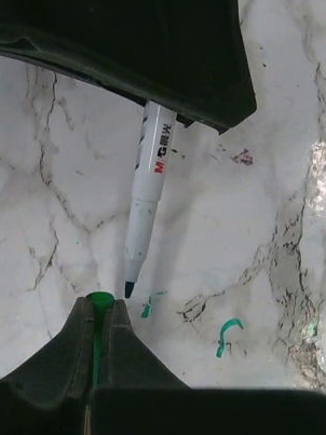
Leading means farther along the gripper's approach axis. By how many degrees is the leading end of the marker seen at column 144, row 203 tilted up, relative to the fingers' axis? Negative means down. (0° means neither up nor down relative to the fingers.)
60
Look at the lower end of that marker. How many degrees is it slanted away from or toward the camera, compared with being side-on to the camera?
Away by 13°.
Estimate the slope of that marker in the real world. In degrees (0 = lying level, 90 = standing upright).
17°.
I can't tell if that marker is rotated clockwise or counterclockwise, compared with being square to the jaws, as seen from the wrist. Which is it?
Clockwise.
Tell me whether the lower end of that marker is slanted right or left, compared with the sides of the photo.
Left.
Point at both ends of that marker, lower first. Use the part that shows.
column 128, row 297 and column 161, row 103
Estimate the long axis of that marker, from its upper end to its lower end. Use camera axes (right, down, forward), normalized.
[-0.17, 0.96, 0.23]
